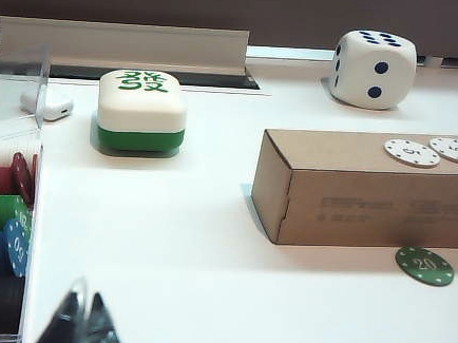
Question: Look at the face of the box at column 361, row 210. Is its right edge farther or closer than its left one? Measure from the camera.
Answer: farther

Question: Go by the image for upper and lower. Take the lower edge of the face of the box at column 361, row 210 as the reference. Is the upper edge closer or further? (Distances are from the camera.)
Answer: closer

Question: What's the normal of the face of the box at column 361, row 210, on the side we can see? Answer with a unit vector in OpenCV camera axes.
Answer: (0.23, 0.50, -0.84)

